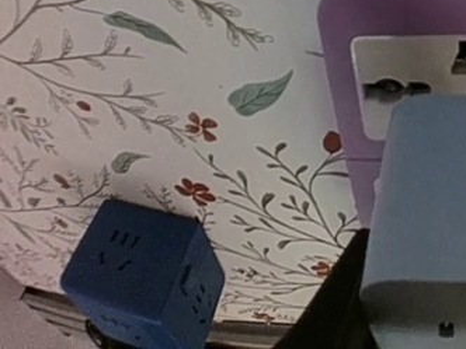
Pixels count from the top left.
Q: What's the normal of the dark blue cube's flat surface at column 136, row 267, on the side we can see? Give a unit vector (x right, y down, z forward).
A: x=-0.13, y=-0.65, z=-0.75
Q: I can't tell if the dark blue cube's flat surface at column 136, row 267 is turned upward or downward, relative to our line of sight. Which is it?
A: upward
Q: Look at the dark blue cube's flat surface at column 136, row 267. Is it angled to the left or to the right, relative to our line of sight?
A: to the left
